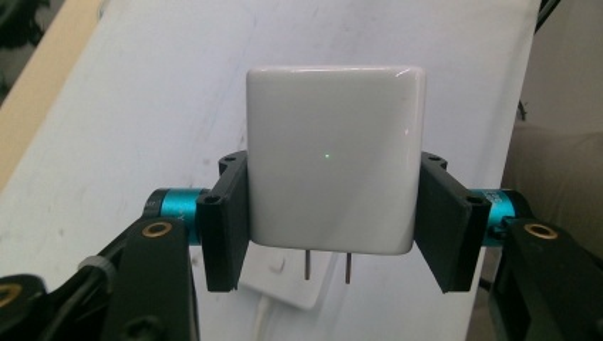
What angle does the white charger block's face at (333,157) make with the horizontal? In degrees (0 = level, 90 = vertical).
26°.

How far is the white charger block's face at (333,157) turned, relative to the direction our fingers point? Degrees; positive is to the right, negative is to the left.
-7

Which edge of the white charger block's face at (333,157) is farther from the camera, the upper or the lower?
The lower edge.

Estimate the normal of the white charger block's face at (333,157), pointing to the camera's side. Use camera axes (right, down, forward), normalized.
(-0.13, 0.19, -0.97)

